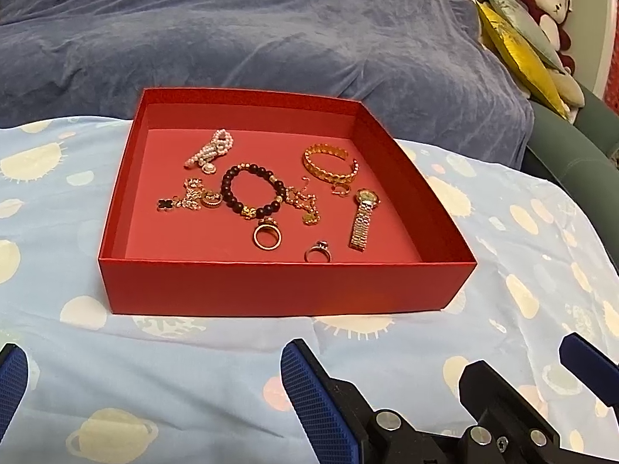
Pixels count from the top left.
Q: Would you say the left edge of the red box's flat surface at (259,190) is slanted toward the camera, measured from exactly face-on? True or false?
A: true
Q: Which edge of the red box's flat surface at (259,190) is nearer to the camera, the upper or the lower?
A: lower
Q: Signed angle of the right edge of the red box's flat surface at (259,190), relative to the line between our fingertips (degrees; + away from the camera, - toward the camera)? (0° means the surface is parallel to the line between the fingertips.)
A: -4
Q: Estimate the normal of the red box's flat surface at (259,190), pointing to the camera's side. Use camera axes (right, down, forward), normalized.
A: x=0.24, y=-0.71, z=-0.66
